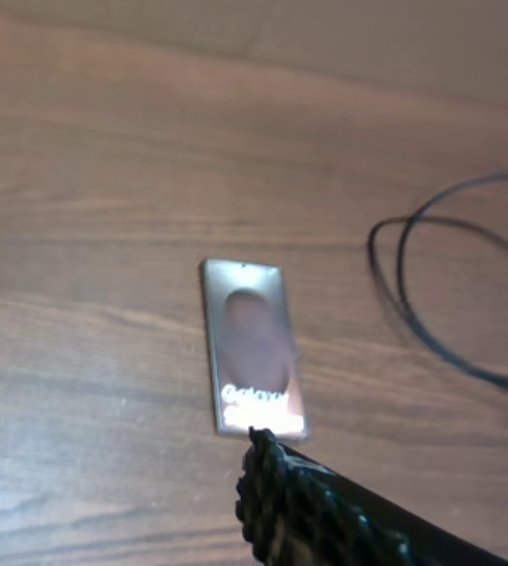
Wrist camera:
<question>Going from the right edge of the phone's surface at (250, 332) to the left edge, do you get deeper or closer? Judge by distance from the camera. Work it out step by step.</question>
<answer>Normal (right, down, forward): x=0.49, y=-0.40, z=-0.78
Result: closer</answer>
